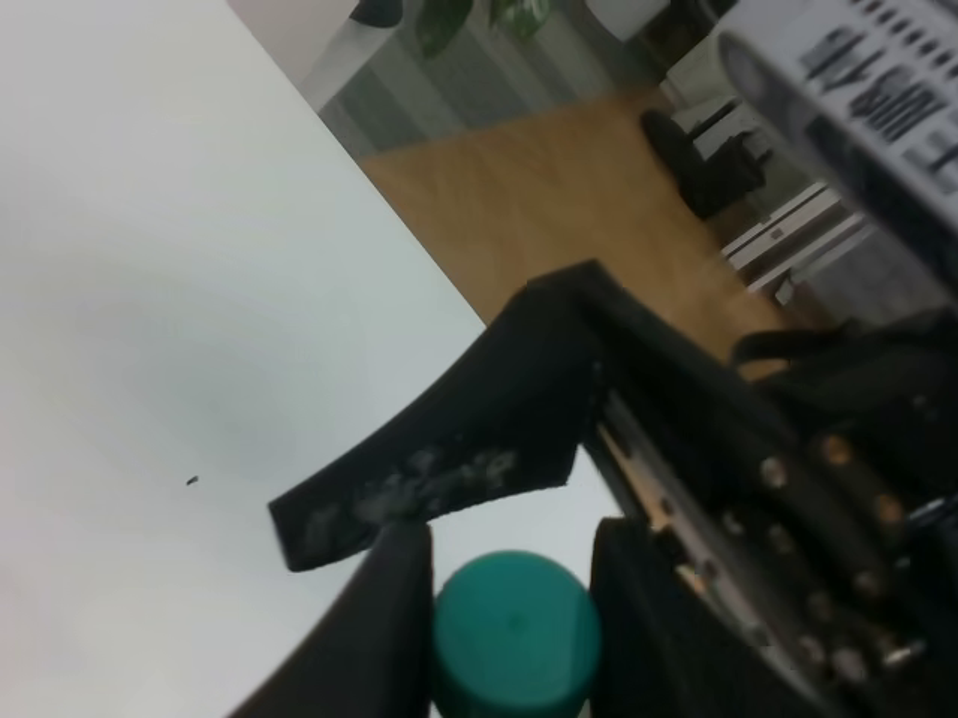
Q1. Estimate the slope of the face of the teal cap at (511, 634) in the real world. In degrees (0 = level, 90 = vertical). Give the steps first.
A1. Normal (right, down, forward): x=0.04, y=-0.75, z=-0.66
Up: x=0.66, y=-0.53, z=-0.53
Result: 39 deg.

